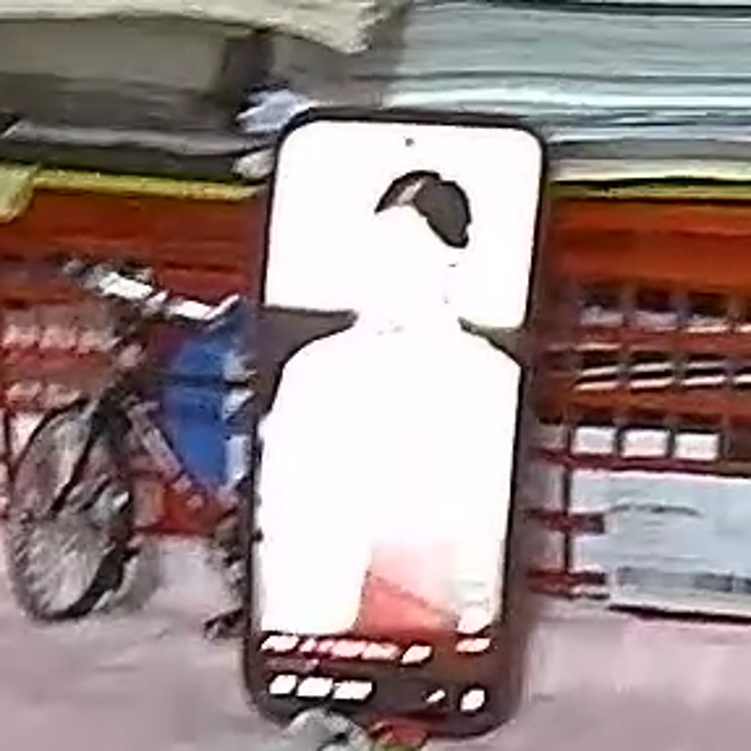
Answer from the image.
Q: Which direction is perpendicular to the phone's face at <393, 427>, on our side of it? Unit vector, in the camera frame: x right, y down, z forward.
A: (-0.30, 0.06, -0.95)
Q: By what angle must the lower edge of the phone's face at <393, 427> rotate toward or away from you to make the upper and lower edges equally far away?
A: Turn it 5° toward me.
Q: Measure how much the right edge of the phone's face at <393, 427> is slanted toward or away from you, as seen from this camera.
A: 17° toward.
